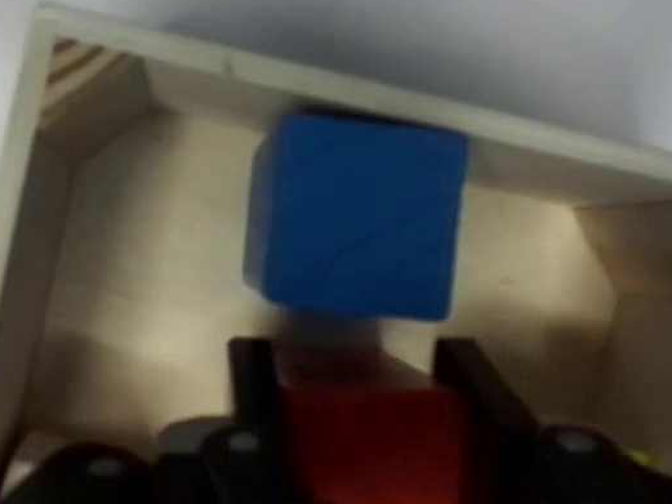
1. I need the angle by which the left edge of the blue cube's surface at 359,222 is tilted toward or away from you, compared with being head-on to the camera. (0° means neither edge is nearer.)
11 deg toward me
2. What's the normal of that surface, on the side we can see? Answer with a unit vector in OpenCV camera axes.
[0.16, 0.02, -0.99]
